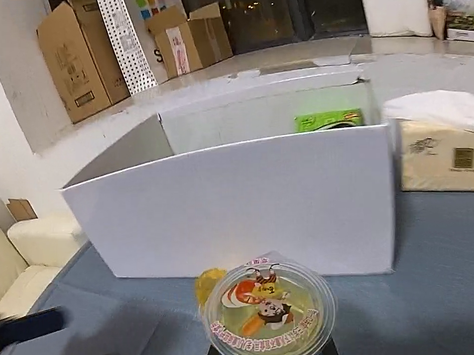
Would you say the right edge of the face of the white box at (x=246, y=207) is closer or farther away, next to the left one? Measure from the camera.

Closer

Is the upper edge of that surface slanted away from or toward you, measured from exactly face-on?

Toward me

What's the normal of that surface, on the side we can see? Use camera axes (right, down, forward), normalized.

(-0.27, 0.51, -0.81)

